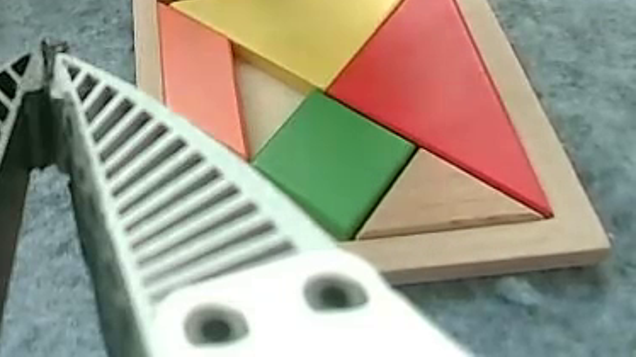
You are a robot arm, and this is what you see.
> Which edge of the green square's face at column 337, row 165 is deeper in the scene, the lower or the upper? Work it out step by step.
Normal (right, down, forward): (-0.04, -0.51, -0.86)
Result: upper
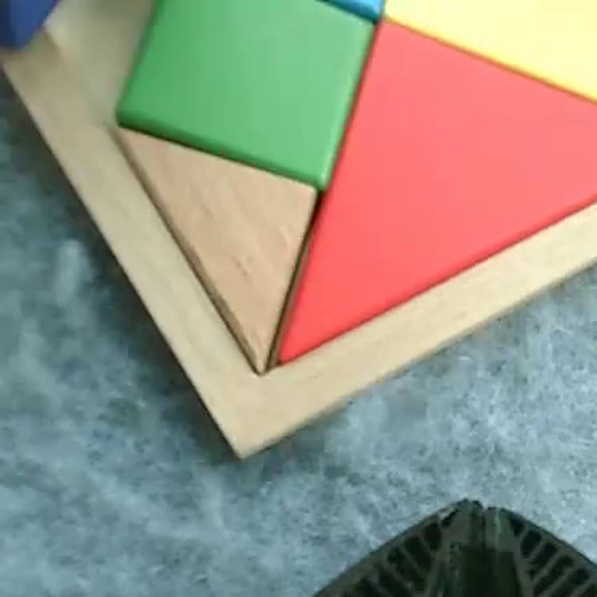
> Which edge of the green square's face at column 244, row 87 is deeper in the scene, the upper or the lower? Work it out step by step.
Normal (right, down, forward): (-0.02, -0.23, -0.97)
Result: upper
